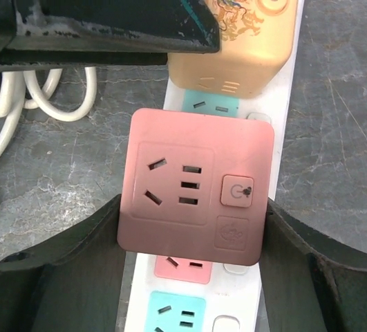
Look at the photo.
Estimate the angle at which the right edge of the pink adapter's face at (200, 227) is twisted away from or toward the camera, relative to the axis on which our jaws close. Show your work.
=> Normal (right, down, forward): [-0.05, -0.03, -1.00]
Line between the fingertips: [1.00, 0.00, -0.04]
Result: 0 deg
